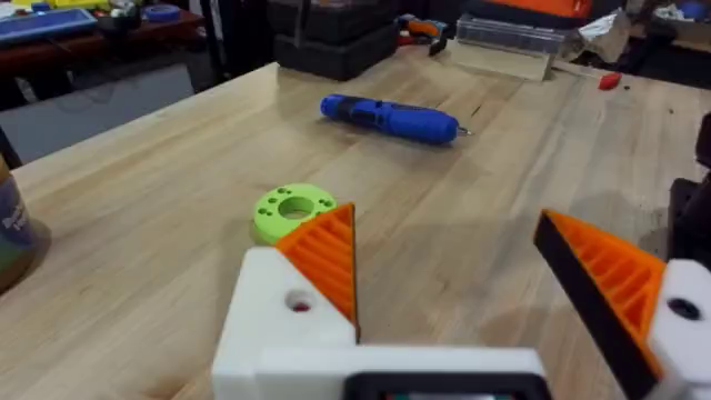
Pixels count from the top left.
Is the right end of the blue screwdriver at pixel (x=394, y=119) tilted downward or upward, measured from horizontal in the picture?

down

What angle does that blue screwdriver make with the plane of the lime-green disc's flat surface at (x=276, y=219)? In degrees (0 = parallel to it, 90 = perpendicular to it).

1°

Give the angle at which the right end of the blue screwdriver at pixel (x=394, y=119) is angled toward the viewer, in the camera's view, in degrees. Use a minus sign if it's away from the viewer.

19

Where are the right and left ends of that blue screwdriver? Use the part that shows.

(x=470, y=135) and (x=321, y=103)

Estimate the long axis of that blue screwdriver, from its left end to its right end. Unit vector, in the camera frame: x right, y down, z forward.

[0.89, 0.27, -0.36]

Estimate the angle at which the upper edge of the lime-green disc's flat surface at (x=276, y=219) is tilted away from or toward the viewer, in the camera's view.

50° away

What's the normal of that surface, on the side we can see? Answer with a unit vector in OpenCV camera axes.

[0.00, -0.79, -0.62]

